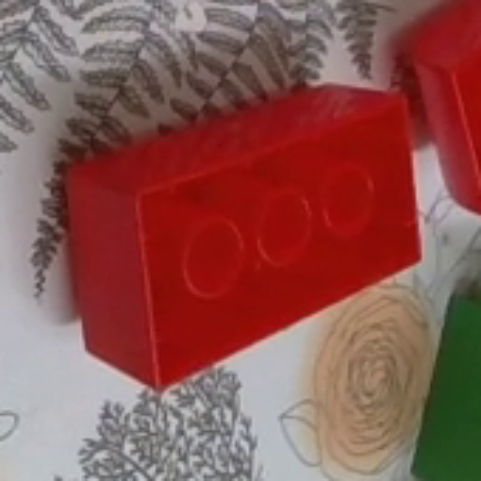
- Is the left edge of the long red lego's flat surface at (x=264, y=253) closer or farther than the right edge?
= closer
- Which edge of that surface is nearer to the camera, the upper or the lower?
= the upper edge
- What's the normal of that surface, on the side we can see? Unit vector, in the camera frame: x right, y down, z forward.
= [0.67, 0.13, -0.73]
